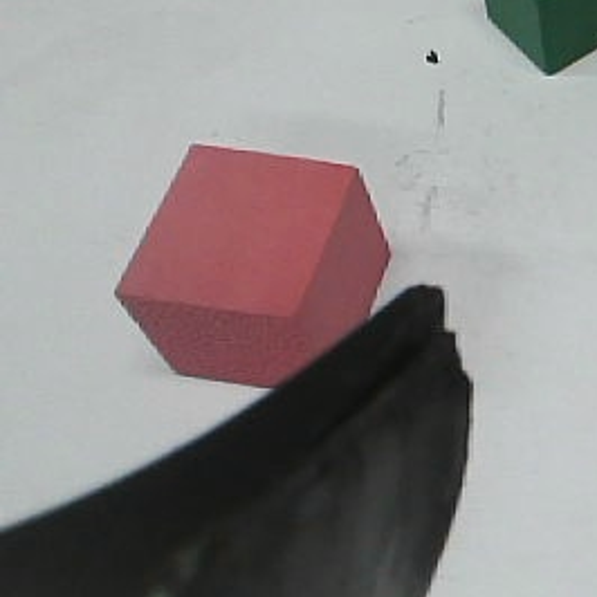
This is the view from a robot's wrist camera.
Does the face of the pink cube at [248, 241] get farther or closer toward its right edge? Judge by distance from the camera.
closer
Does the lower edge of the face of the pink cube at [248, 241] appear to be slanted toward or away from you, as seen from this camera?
toward me
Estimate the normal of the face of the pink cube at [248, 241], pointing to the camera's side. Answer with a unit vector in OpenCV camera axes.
[-0.24, -0.48, -0.84]
